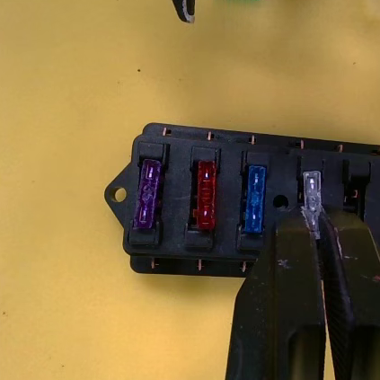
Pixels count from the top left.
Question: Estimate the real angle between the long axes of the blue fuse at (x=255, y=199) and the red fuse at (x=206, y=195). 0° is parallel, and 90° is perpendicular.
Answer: 4°

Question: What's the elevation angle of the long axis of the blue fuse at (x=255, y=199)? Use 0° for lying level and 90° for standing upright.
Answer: 1°

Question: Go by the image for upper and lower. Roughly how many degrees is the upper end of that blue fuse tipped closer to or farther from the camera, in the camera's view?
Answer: farther by 6°

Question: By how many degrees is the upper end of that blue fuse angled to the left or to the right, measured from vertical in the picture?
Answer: right by 4°

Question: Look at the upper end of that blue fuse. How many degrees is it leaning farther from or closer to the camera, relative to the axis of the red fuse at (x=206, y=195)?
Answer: farther by 4°

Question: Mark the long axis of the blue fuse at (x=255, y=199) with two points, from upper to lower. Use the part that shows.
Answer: (x=257, y=166) and (x=252, y=233)

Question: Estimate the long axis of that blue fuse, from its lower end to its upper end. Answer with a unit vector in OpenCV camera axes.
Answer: x=0.09, y=-0.99, z=0.11

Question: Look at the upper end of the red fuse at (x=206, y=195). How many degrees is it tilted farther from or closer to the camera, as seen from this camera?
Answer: farther by 2°

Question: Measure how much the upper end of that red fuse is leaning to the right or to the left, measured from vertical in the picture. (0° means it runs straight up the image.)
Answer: right by 3°

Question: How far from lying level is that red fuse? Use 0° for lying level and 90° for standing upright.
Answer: 2°

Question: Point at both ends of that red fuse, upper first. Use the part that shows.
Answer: (x=207, y=161) and (x=204, y=229)

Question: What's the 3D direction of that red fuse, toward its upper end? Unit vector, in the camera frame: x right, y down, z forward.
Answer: x=0.05, y=-1.00, z=0.06

